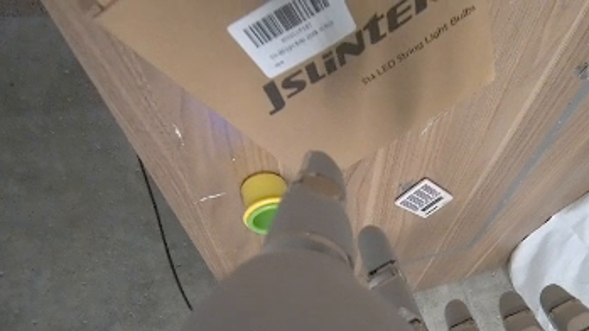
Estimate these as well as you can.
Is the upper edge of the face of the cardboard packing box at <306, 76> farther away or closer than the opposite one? Closer.
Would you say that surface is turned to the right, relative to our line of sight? Yes.
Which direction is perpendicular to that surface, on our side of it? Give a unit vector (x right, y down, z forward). (0.20, 0.81, -0.55)
